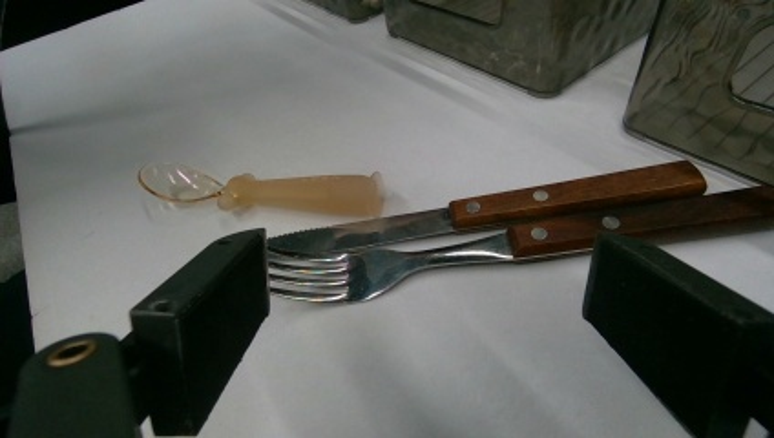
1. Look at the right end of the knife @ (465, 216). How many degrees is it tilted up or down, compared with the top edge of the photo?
10° up
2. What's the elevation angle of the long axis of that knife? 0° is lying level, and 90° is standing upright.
5°
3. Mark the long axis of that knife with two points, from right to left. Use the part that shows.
(704, 174) and (270, 250)
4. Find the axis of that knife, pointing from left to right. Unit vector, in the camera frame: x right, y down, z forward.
x=0.97, y=-0.18, z=-0.18
